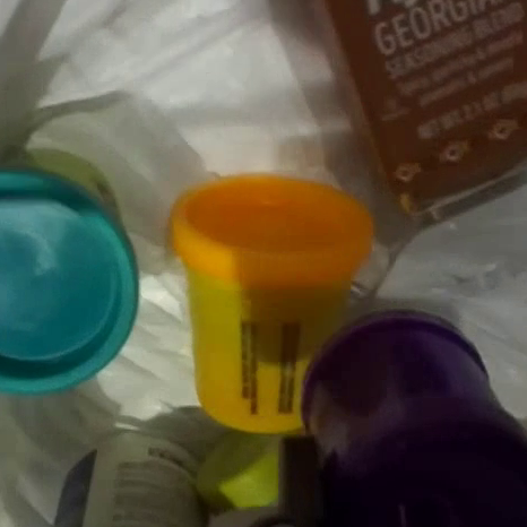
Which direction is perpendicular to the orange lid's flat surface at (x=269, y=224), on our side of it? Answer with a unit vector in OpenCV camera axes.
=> [0.09, -0.82, -0.56]
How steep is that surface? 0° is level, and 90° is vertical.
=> 75°
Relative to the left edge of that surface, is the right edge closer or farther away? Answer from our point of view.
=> Farther away
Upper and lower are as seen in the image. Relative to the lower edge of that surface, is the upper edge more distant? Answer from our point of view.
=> Yes
